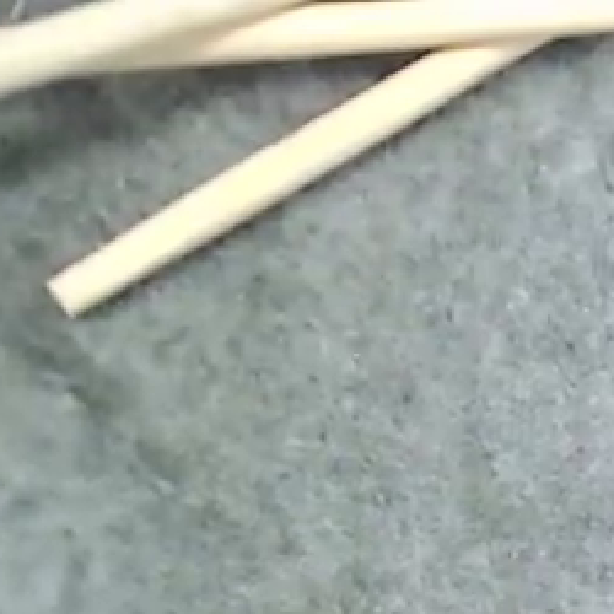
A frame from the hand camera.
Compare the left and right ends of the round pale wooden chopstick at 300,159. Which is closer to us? the left end
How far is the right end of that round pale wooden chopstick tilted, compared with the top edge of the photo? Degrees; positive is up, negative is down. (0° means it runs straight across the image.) 30
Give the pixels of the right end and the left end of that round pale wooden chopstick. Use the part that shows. 530,26 and 57,301
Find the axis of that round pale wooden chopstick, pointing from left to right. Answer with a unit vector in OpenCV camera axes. x=0.80, y=-0.56, z=0.21
